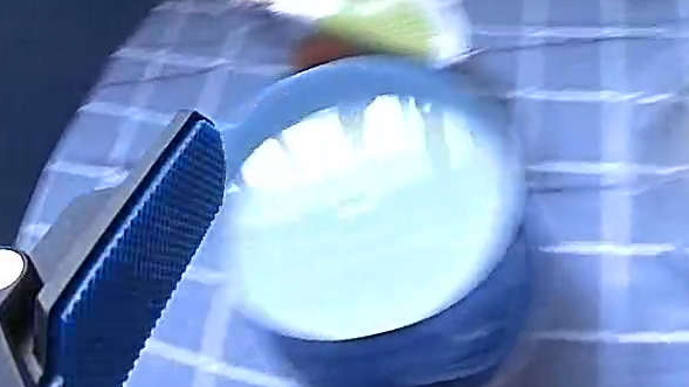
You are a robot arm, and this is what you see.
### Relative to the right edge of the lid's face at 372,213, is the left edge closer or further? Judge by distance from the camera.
Further.

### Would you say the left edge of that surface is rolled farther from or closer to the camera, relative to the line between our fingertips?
Farther.

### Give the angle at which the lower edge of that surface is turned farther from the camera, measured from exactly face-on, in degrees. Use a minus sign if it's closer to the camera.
-25

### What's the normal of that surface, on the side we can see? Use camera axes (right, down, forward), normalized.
[-0.33, -0.42, -0.85]

